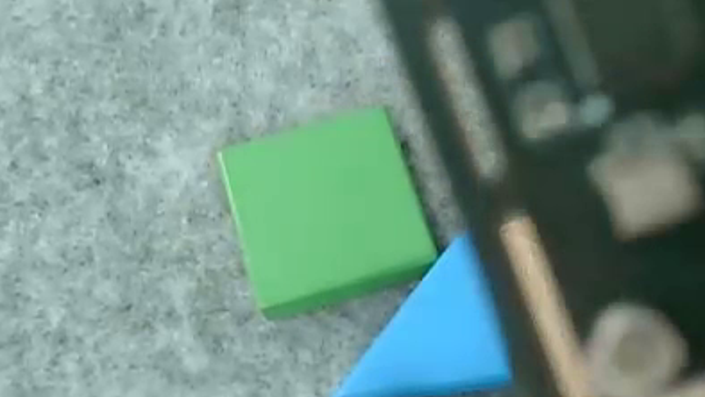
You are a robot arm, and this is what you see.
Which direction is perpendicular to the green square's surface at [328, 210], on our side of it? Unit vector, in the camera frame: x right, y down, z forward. x=-0.03, y=-0.38, z=-0.92
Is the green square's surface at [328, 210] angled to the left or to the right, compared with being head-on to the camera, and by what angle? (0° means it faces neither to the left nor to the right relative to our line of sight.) left by 3°
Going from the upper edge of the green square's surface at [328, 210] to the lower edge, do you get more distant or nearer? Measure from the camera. nearer
